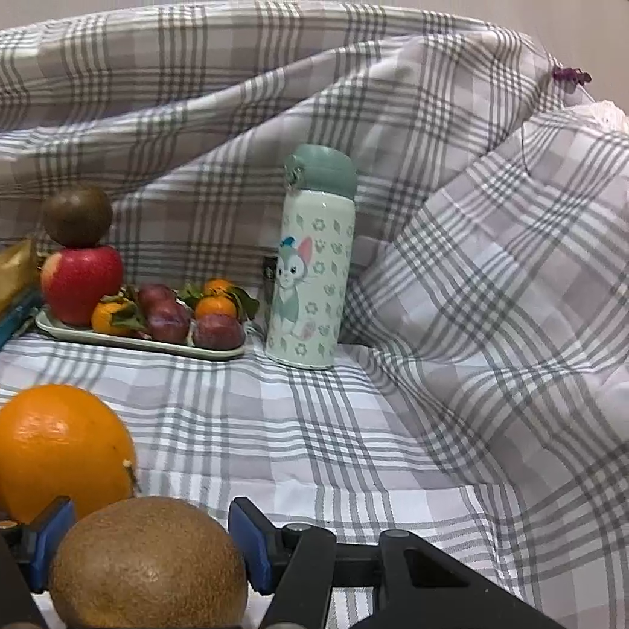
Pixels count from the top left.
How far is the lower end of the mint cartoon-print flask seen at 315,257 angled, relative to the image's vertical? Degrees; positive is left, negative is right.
7
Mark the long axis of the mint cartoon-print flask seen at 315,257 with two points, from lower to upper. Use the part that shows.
298,368 and 327,146
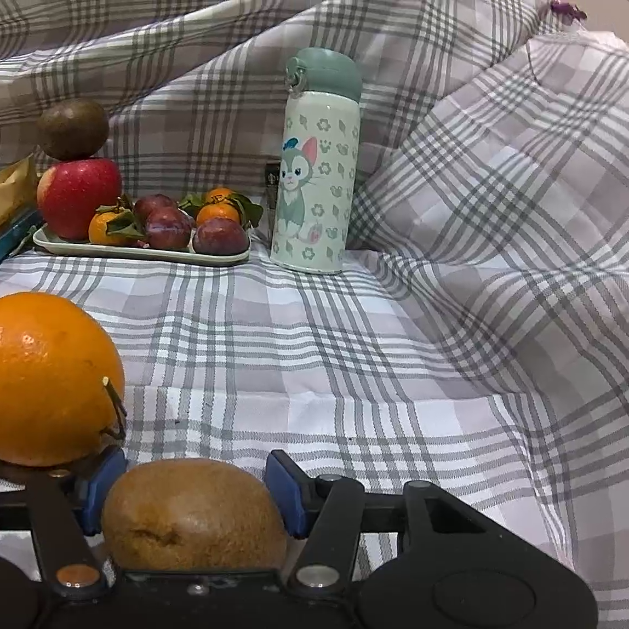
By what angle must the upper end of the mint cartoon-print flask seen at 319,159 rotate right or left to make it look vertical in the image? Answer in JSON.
{"turn": "left", "degrees": 3}
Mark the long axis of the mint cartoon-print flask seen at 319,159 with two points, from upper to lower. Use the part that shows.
323,48 and 309,272
